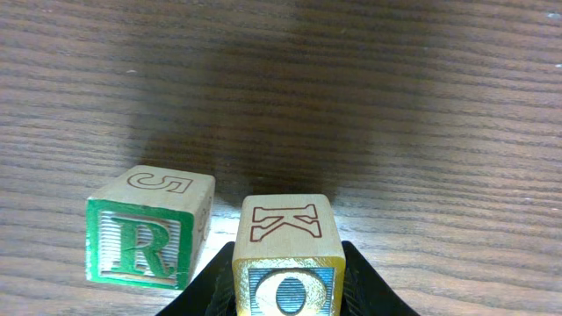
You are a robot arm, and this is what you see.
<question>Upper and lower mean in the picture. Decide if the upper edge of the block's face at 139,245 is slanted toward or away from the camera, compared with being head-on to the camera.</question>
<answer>toward</answer>
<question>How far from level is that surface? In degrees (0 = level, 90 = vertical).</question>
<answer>3°</answer>
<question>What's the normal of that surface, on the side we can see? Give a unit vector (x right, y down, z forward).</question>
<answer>[0.04, 0.23, -0.97]</answer>
